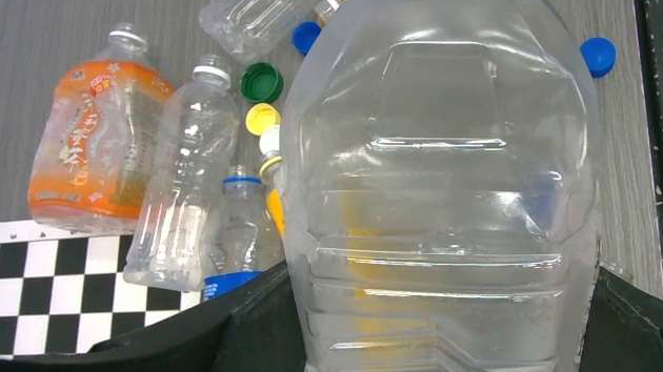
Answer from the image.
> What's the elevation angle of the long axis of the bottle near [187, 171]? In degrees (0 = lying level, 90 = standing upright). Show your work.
Ends: lower [161, 288]; upper [213, 55]
Axis, upper to lower (right, down, forward): x=-0.13, y=0.95, z=-0.28
Up: x=-0.43, y=-0.23, z=-0.87
Result: 5 deg
